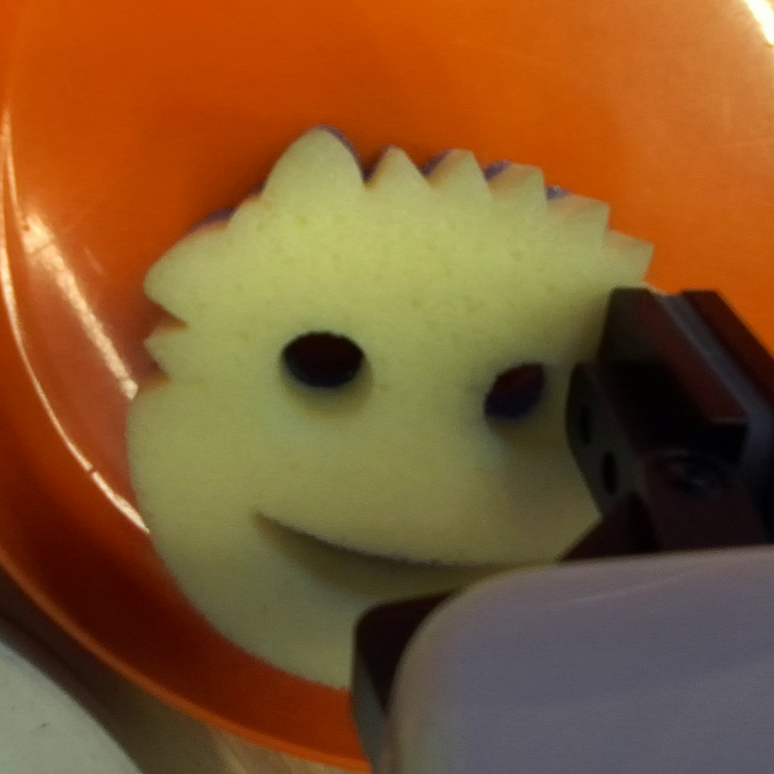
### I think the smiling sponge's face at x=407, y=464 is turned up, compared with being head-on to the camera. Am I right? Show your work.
Normal (right, down, forward): [0.05, 0.35, -0.93]
Result: No

